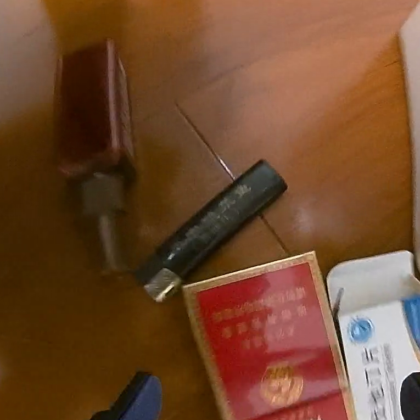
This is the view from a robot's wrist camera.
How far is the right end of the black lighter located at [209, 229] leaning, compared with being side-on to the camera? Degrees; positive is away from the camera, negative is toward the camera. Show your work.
Ends: right [279, 174]; left [143, 288]
Axis, left to right (right, down, forward): [0.77, -0.63, 0.11]
Result: 4
